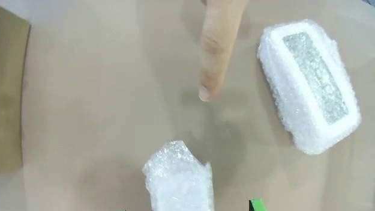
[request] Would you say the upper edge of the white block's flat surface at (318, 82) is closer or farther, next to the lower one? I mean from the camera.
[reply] farther
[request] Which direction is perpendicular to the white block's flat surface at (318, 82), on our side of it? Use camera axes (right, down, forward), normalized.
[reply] [-0.04, -0.24, -0.97]
